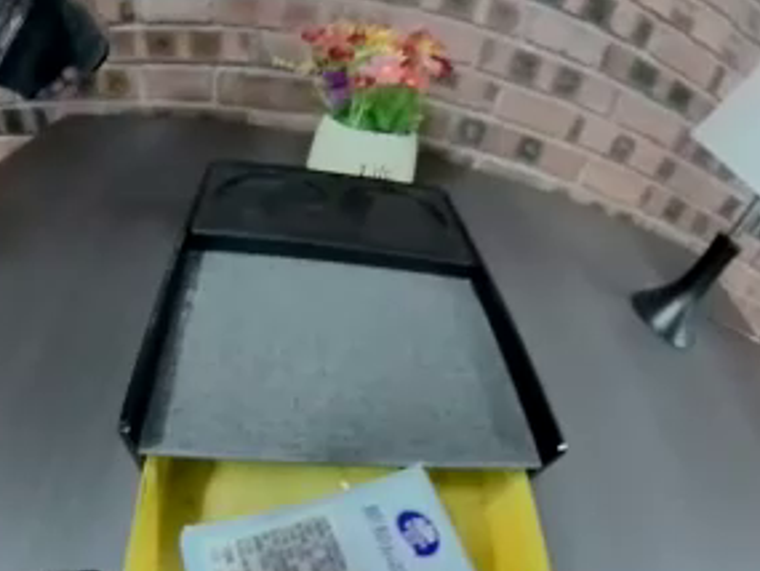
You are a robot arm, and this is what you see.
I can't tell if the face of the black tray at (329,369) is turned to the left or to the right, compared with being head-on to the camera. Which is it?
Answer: To the right.
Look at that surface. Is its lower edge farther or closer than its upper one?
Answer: Closer.
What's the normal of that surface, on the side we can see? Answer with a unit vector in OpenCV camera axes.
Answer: x=0.25, y=-0.76, z=-0.60
